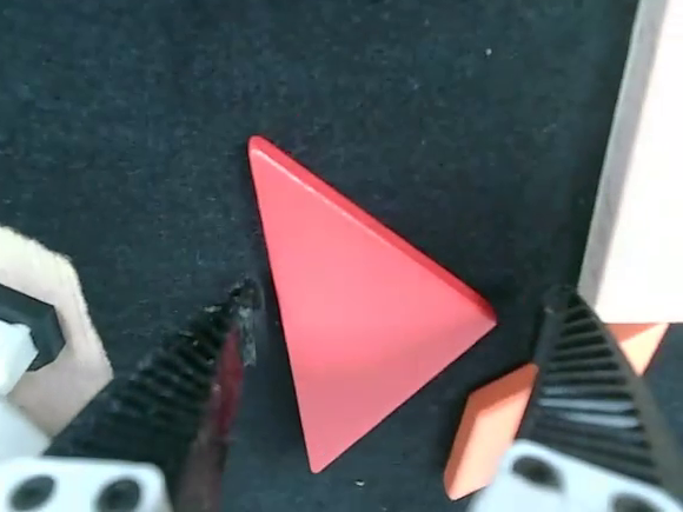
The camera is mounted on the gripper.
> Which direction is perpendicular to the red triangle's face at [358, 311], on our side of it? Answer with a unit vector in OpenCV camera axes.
(0.06, 0.50, -0.86)
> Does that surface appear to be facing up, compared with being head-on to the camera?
no
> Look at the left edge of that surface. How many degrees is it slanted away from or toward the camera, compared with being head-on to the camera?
6 degrees toward
